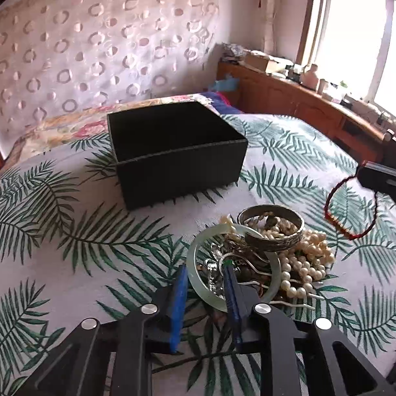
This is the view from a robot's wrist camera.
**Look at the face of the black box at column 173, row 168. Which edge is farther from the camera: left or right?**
Right.

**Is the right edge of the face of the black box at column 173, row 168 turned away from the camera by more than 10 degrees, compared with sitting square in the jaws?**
Yes.

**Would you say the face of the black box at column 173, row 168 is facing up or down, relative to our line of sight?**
Down.

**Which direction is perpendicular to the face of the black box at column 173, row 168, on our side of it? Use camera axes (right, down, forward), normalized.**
[0.42, 0.67, -0.61]

